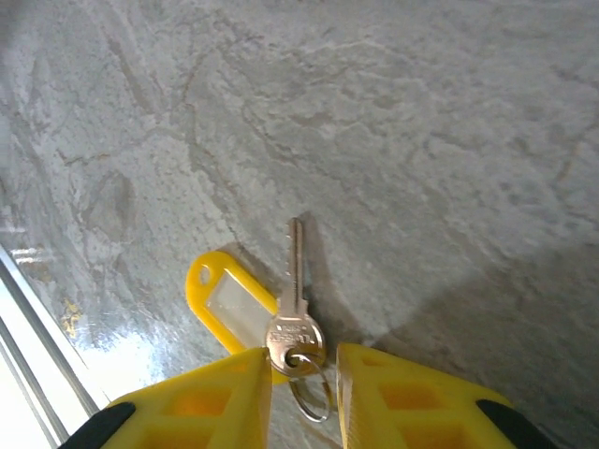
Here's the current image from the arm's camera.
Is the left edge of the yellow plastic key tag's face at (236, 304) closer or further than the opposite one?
Further
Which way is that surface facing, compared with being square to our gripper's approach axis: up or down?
Up
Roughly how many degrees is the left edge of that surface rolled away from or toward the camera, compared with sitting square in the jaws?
29° away
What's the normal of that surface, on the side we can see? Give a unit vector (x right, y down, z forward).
x=-0.49, y=0.01, z=-0.87
